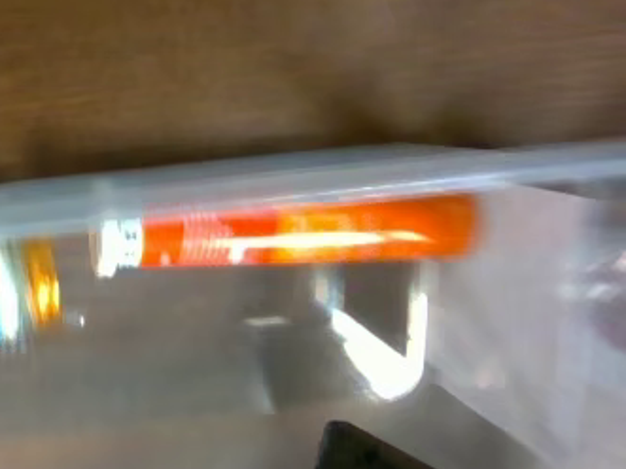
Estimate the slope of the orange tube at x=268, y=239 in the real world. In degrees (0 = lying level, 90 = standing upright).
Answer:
2°
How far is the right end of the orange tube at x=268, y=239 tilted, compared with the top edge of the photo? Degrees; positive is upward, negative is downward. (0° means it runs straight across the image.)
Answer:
3
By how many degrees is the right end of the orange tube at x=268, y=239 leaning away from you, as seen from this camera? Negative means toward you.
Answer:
25
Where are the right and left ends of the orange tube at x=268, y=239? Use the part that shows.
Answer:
x=479, y=226 and x=95, y=249
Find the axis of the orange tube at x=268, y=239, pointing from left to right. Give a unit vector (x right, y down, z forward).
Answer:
[0.89, -0.06, 0.45]
